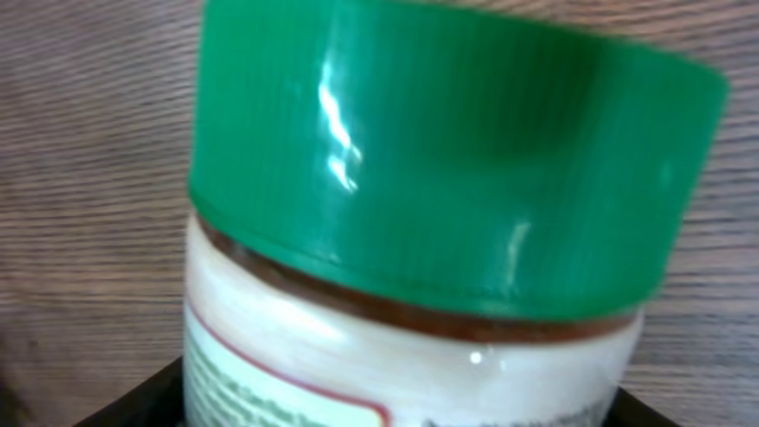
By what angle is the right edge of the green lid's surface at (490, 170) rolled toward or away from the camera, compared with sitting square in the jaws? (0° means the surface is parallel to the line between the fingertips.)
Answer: 9° toward the camera.
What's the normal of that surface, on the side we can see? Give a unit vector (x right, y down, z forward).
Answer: [-0.16, 0.24, -0.96]
